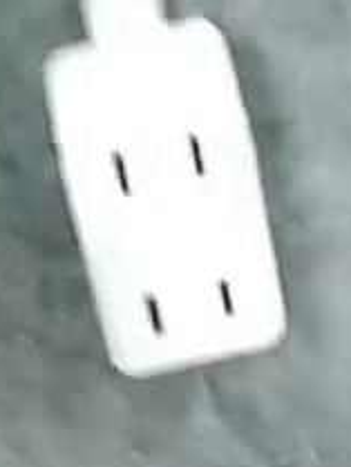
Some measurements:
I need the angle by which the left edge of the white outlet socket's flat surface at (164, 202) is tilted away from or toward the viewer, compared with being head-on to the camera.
1° away
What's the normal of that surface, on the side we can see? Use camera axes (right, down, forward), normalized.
x=-0.01, y=0.03, z=-1.00
